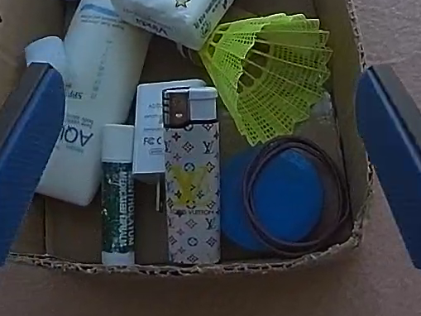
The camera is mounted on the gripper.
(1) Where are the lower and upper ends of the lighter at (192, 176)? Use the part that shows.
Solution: (194, 264) and (191, 87)
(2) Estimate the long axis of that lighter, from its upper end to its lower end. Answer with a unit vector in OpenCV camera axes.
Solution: x=0.01, y=0.97, z=0.25
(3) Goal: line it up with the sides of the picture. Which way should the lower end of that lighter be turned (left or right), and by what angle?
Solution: Turn it left by 1°.
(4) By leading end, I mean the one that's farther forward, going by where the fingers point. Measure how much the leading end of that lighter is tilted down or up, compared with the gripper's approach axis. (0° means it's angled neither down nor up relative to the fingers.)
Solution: Up by 65°.
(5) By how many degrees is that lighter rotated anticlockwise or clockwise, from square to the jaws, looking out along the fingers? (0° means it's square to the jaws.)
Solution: Anticlockwise by 1°.
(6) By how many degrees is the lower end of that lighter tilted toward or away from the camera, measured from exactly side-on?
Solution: Away by 17°.
